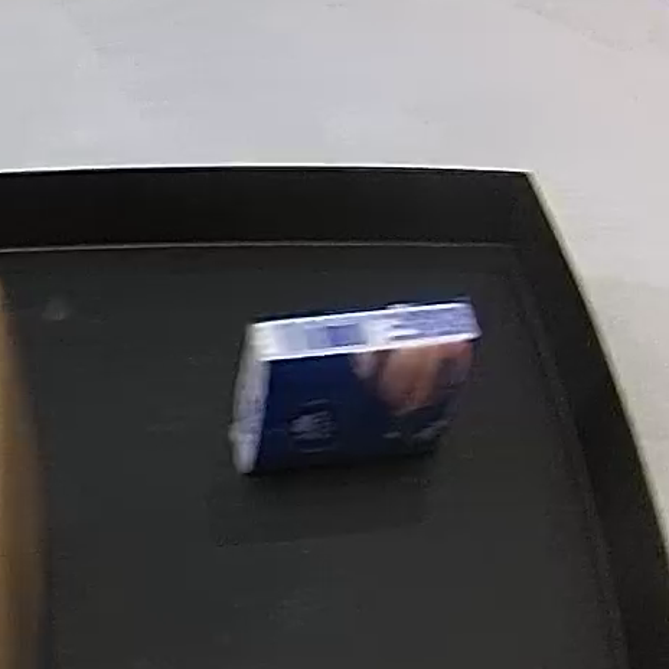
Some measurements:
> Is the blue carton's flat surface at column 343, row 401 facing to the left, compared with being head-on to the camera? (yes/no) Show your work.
Normal (right, down, forward): (0.30, 0.65, -0.70)
Result: No
